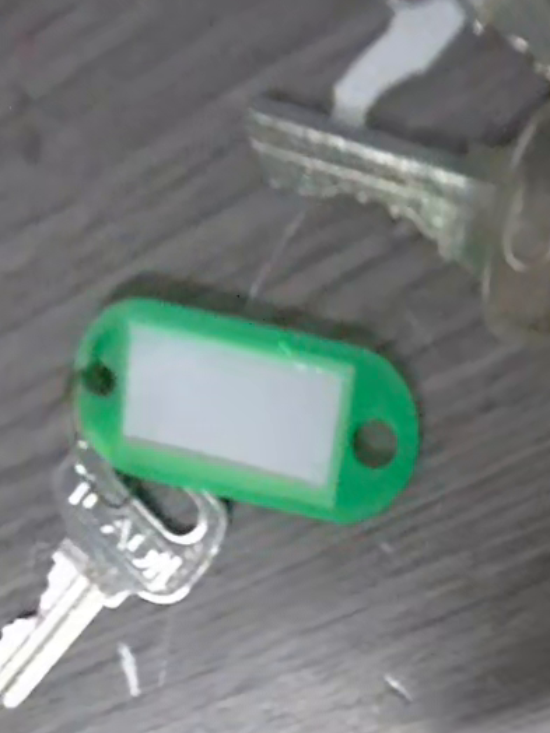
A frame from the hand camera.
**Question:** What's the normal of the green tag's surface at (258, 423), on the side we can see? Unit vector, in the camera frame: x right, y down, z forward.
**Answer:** (-0.15, 0.08, -0.99)

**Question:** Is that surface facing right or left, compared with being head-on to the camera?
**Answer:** left

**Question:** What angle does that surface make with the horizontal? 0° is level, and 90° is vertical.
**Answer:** 5 deg

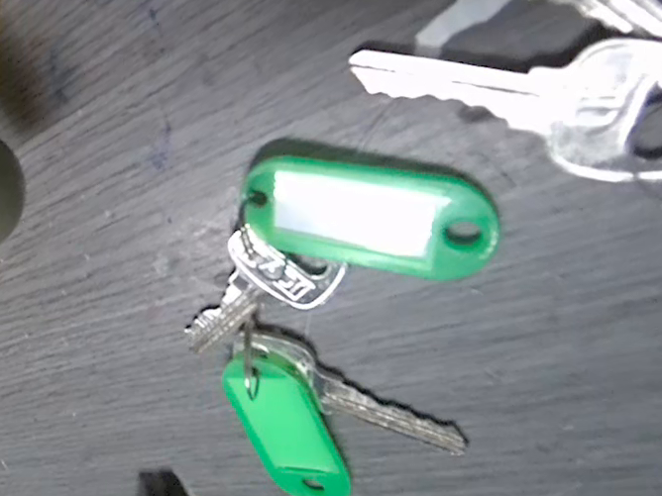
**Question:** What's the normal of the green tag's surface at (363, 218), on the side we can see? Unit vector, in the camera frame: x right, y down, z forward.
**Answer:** (-0.16, 0.55, -0.82)

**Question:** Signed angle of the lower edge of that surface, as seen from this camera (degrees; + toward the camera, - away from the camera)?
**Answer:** -31

